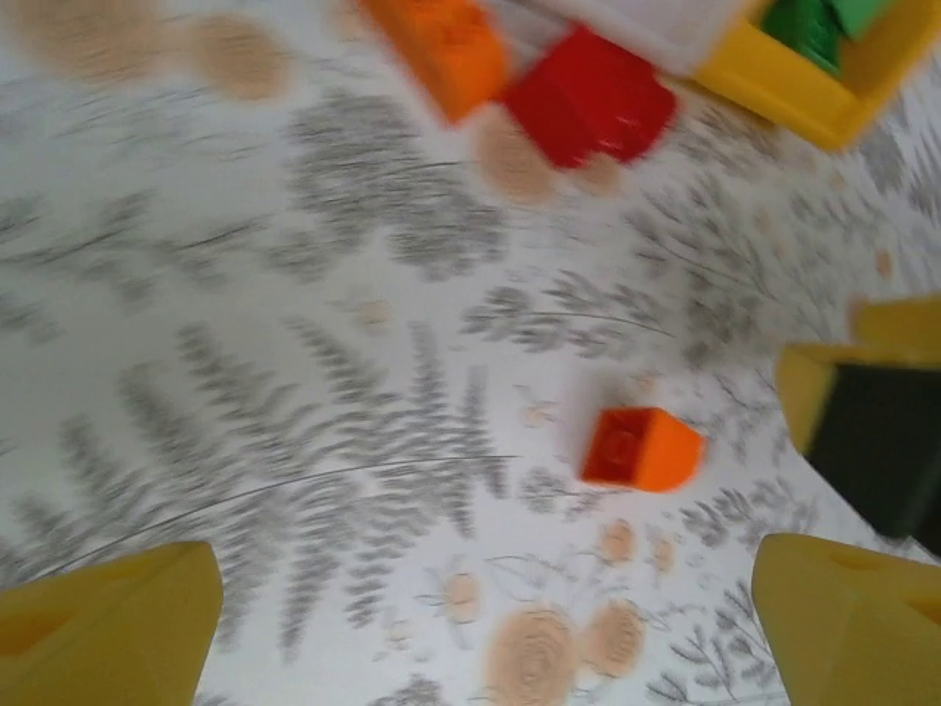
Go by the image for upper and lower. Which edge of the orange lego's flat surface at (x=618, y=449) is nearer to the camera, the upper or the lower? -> the lower edge
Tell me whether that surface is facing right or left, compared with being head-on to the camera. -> left
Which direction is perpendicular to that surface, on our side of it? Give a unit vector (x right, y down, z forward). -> x=-0.82, y=-0.46, z=-0.33
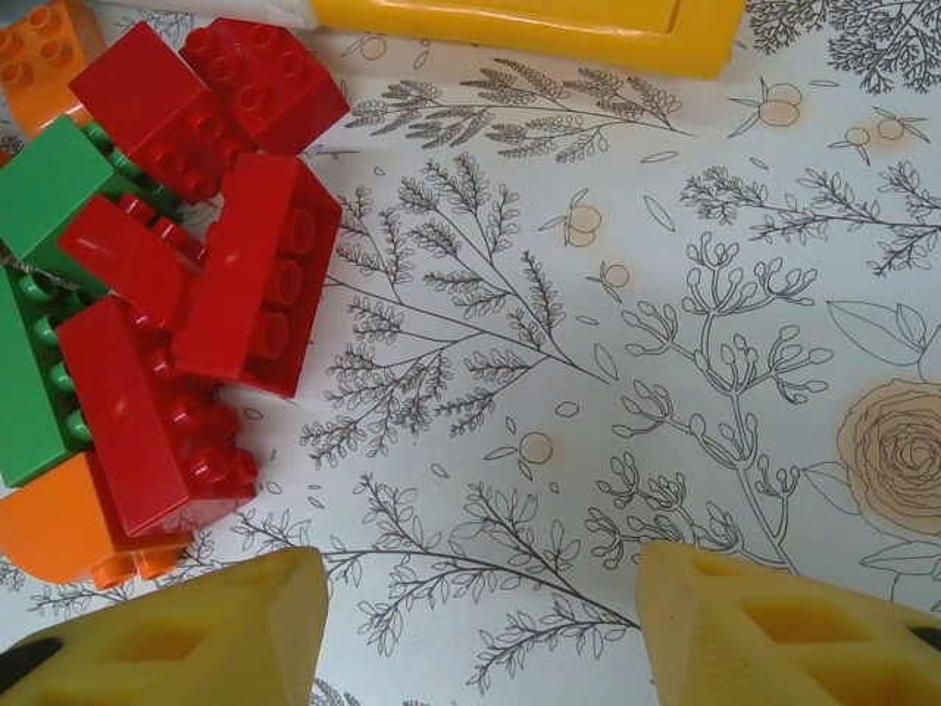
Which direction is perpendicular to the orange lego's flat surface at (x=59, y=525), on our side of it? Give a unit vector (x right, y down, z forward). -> x=-0.18, y=-0.21, z=-0.96
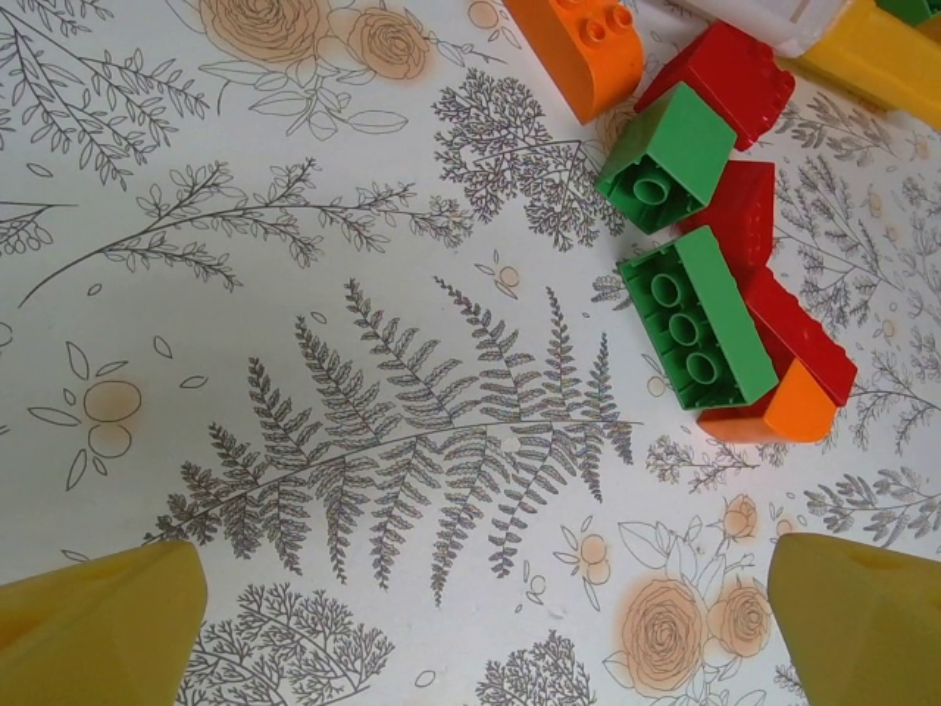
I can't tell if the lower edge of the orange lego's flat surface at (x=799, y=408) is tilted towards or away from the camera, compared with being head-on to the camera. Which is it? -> towards the camera
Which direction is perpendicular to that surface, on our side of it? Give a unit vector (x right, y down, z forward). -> x=0.38, y=-0.16, z=-0.91
